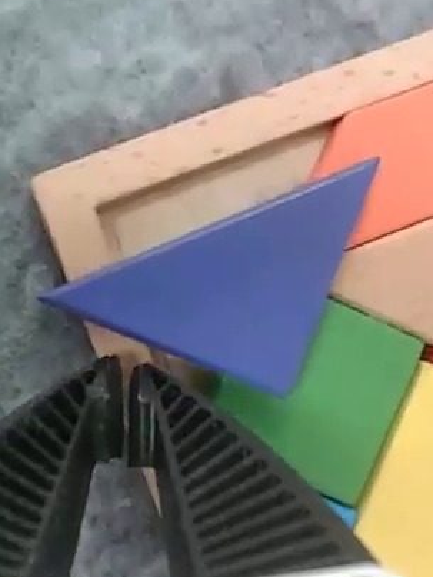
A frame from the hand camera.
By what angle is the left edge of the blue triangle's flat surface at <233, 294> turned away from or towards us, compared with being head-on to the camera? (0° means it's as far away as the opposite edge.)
towards us by 14°
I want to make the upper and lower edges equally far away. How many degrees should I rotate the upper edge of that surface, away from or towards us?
turn it away from us by 1°
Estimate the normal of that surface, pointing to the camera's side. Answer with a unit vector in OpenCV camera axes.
x=0.21, y=0.01, z=-0.98
